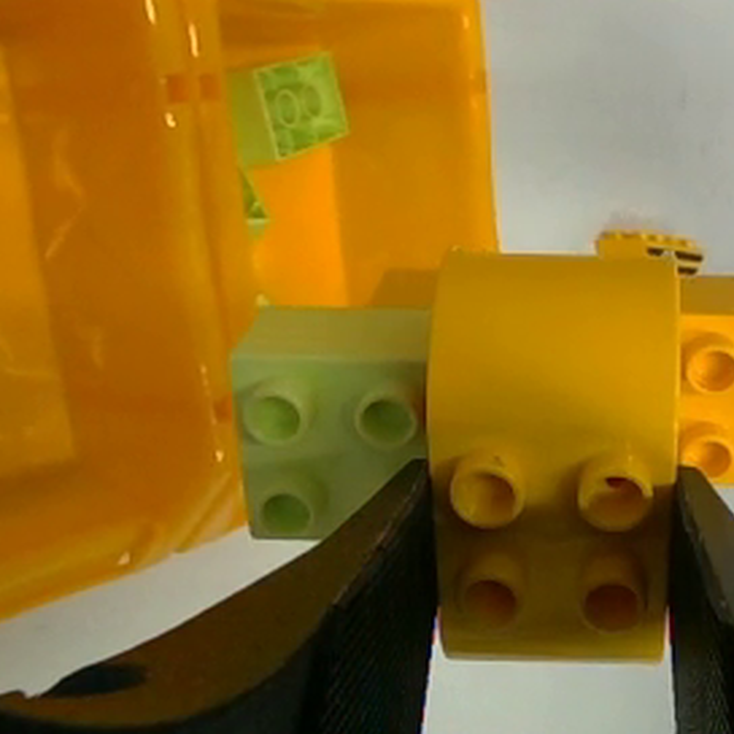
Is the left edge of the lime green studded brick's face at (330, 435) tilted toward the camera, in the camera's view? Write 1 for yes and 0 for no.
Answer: 0
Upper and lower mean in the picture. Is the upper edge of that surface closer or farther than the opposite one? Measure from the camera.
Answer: Closer.
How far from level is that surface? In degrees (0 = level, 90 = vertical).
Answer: 59°.
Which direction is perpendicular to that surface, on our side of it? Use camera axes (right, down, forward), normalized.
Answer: [-0.24, 0.41, -0.88]
